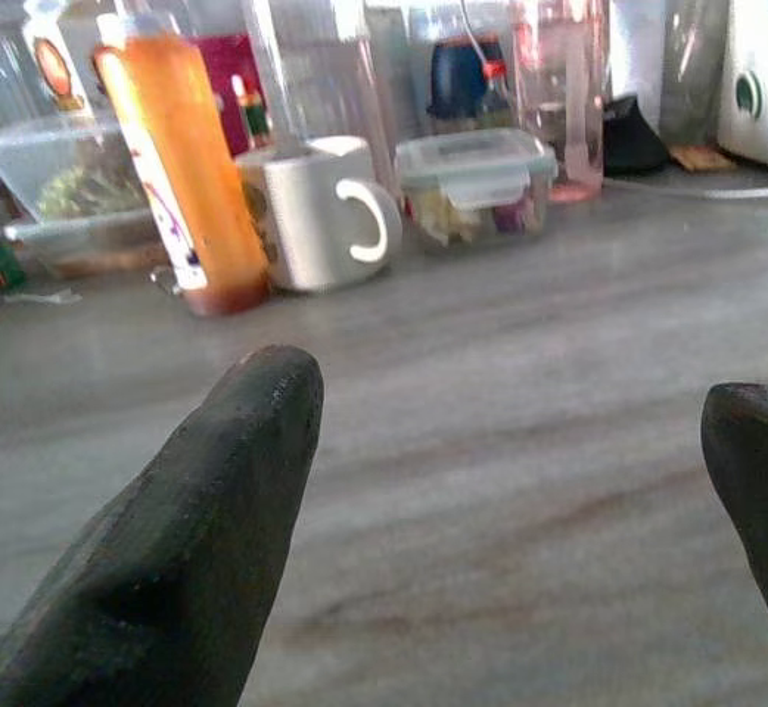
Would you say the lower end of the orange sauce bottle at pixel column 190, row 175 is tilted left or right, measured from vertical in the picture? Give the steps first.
Ends: lower column 235, row 312; upper column 135, row 12
Result: right
